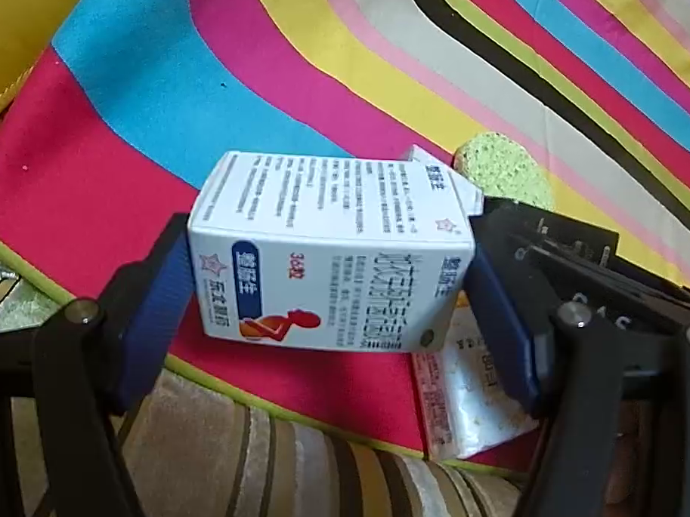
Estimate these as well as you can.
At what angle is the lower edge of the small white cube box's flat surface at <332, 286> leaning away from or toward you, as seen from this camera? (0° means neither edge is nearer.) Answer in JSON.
{"direction": "away", "degrees": 43}
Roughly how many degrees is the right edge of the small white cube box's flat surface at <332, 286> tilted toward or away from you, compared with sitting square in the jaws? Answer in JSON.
{"direction": "toward", "degrees": 3}
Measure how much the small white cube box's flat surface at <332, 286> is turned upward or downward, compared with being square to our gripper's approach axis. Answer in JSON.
{"direction": "down", "degrees": 5}
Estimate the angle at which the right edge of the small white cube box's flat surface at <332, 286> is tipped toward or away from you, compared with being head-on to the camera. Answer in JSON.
{"direction": "toward", "degrees": 3}
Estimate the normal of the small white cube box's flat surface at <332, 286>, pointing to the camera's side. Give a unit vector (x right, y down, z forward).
x=-0.01, y=0.64, z=-0.77
